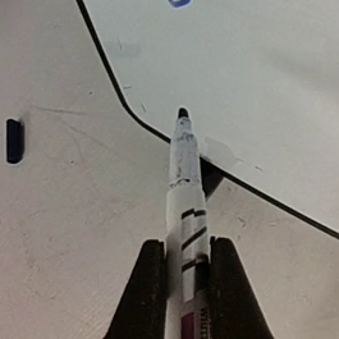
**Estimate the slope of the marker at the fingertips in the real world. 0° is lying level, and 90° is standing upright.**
25 degrees.

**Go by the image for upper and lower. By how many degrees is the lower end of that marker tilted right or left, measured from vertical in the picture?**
2 degrees right.

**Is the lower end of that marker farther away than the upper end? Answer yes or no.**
No.

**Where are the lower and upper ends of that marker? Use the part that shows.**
(191, 338) and (182, 108)

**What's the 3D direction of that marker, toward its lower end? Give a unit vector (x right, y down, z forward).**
[-0.01, 0.68, -0.74]

